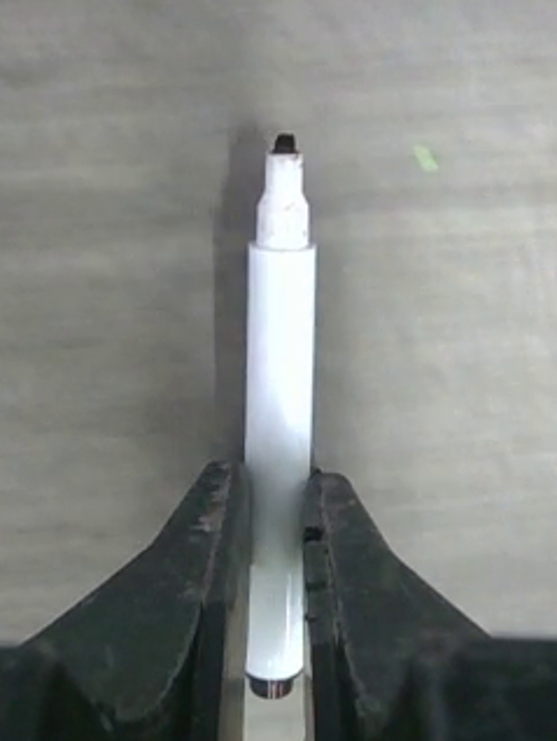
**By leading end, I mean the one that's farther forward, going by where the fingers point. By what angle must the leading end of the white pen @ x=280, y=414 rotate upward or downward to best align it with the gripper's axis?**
Turn it 60° down

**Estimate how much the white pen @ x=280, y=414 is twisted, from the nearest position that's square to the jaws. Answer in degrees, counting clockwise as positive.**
1

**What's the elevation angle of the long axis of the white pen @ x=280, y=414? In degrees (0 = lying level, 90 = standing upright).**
2°

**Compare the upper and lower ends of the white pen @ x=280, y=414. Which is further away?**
Lower

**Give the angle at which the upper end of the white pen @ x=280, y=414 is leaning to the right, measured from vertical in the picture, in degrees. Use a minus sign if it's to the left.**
1

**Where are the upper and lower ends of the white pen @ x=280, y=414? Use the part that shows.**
x=284, y=136 and x=275, y=698

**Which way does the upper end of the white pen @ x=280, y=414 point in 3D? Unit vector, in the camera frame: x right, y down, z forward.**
[0.01, -0.94, -0.34]

